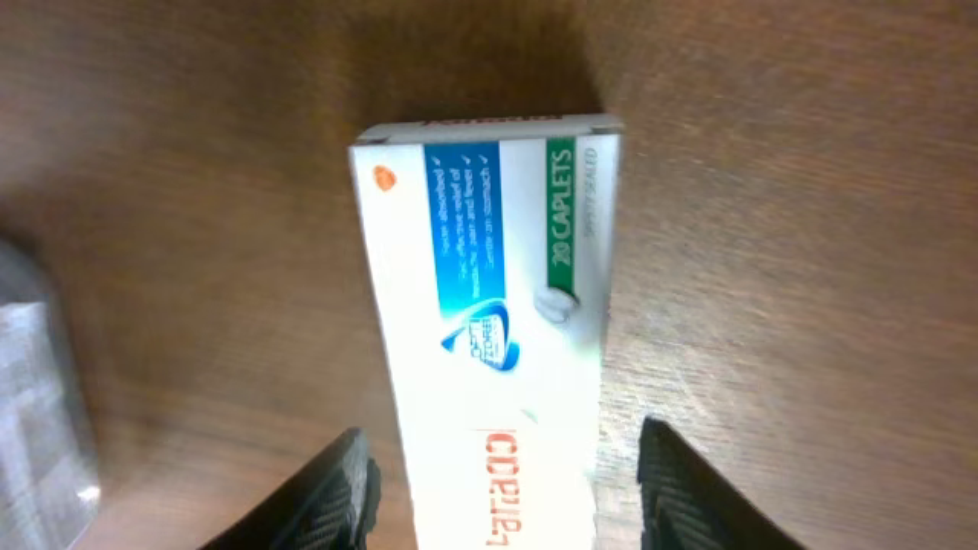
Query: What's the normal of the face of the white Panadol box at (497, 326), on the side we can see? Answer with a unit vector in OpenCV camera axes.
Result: x=0.01, y=0.44, z=-0.90
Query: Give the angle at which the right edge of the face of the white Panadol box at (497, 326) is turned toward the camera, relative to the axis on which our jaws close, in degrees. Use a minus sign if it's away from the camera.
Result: 0
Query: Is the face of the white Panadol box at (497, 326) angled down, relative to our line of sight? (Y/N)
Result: Y
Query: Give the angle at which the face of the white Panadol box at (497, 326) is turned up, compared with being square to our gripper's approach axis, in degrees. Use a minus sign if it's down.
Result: -1
